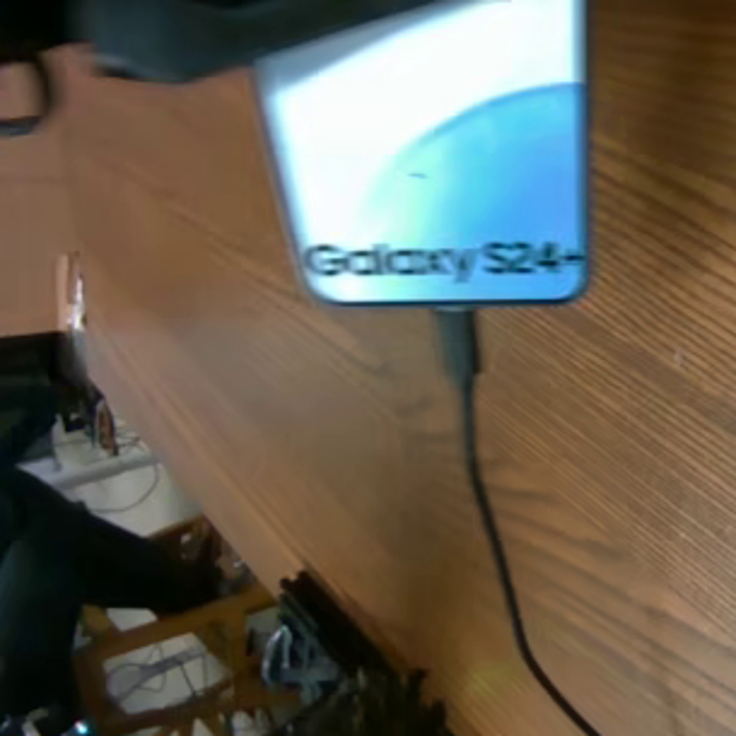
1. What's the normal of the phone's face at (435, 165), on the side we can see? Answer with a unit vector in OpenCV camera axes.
x=-0.21, y=0.51, z=-0.83
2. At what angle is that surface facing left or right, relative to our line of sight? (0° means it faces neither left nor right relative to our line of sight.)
Left by 9°.
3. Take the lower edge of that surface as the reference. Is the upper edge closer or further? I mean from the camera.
Closer.
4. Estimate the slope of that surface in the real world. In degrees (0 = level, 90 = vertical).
46°.
